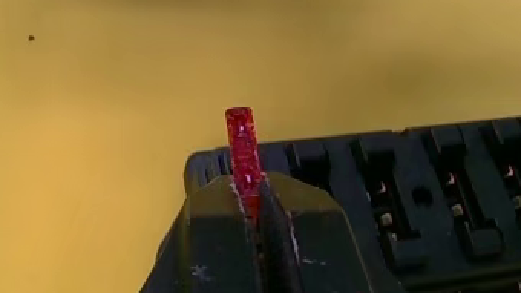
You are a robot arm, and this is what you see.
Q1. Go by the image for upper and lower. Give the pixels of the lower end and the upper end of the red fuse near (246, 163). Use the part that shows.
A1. (253, 220) and (239, 106)

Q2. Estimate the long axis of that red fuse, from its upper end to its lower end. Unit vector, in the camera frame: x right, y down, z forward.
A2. [0.08, 0.48, -0.87]

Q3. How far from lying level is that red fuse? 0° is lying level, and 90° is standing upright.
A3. 33 deg

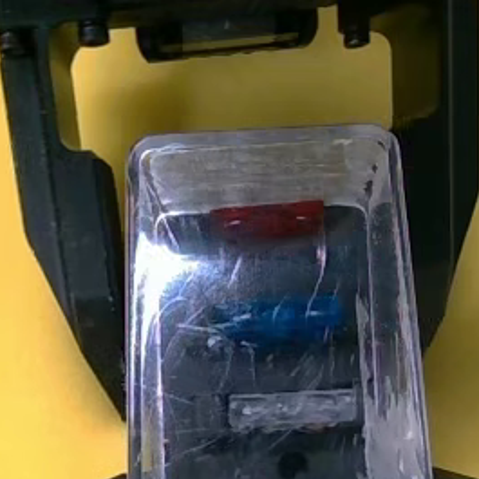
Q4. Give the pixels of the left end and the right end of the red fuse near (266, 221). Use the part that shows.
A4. (211, 225) and (323, 217)

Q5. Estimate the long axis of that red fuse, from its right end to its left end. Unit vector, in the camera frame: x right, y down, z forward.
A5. [-1.00, 0.07, -0.03]

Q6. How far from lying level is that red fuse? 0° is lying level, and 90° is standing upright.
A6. 4 deg

